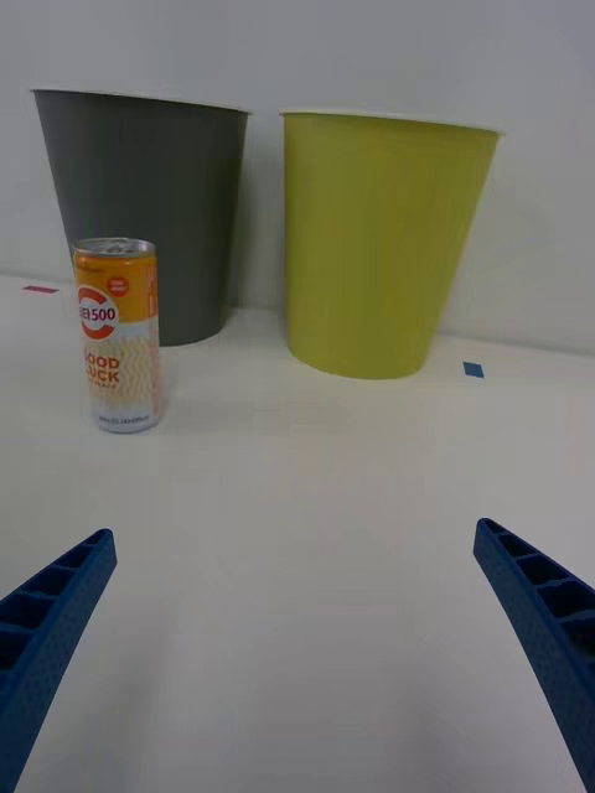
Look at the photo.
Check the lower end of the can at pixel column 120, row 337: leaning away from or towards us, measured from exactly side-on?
Away

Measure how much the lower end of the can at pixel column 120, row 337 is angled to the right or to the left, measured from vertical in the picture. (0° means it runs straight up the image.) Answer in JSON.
{"direction": "right", "degrees": 4}

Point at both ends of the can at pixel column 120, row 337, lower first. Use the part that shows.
column 126, row 432 and column 114, row 237

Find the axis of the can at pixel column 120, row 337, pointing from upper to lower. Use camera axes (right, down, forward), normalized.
[-0.10, 0.89, 0.45]

